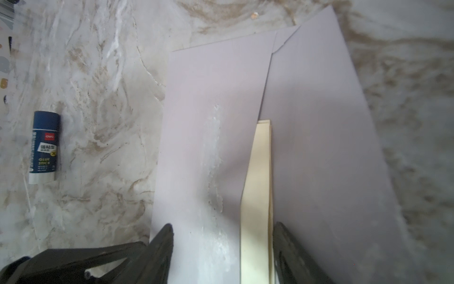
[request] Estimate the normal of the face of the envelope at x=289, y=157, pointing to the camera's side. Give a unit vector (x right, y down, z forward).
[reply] x=-0.43, y=-0.06, z=-0.90
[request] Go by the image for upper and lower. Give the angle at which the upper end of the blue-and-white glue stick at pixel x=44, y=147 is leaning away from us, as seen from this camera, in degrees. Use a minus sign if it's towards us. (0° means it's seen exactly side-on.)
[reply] 0
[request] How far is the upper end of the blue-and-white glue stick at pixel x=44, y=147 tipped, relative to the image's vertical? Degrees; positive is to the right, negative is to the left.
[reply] 1
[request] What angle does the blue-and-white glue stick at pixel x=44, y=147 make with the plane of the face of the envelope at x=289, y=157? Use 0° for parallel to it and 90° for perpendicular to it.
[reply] 3°.
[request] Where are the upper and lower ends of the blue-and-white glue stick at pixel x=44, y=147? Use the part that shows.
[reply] x=45, y=111 and x=44, y=183
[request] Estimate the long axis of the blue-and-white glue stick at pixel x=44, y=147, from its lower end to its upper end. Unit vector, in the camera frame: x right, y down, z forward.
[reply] x=-0.01, y=-1.00, z=0.02
